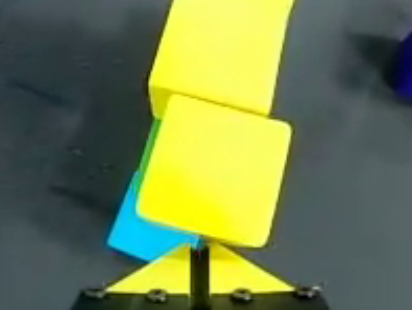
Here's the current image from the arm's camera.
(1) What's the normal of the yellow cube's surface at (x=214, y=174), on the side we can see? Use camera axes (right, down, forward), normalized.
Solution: x=0.06, y=-0.19, z=-0.98
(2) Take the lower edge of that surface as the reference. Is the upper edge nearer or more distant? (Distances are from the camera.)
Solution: more distant
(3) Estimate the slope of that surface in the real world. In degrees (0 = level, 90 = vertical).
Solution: 1°
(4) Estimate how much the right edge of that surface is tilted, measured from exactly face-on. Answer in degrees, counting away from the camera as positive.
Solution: 4
